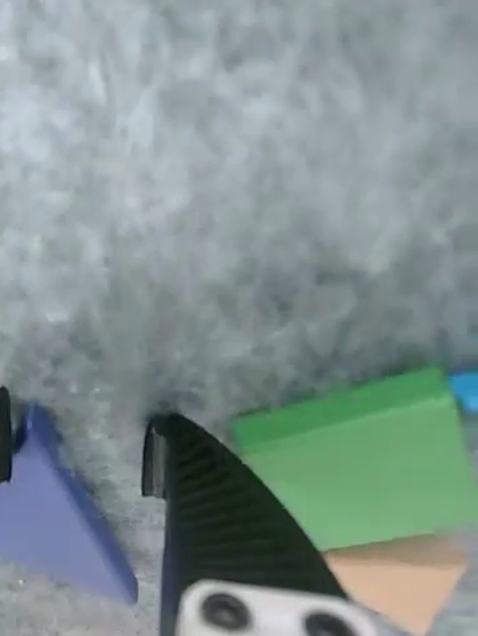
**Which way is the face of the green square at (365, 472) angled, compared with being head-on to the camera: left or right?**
right

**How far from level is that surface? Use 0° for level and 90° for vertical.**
1 degree

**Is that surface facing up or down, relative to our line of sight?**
down

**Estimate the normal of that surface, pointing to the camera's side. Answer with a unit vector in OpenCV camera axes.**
x=0.10, y=0.60, z=-0.79

